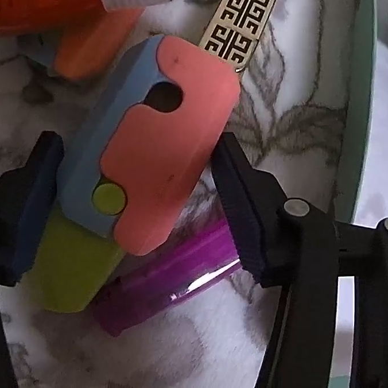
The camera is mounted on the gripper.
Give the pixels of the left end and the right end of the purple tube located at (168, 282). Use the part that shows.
(93, 316) and (239, 240)
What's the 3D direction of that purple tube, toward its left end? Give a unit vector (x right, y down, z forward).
[-0.85, 0.52, -0.07]
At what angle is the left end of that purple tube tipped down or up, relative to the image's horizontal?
Down by 28 degrees.
